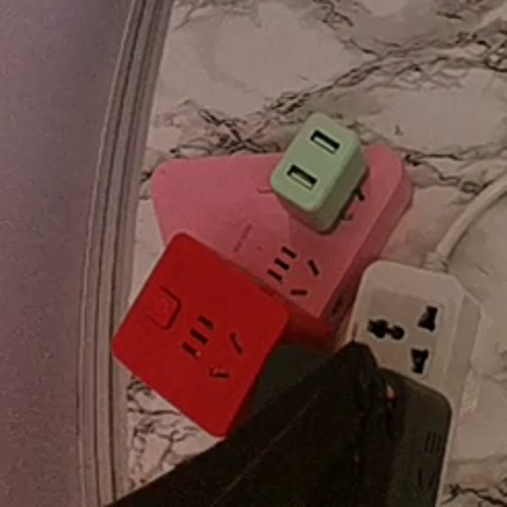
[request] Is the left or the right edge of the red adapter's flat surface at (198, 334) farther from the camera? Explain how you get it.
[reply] Normal (right, down, forward): (-0.36, -0.22, -0.91)
Result: Left.
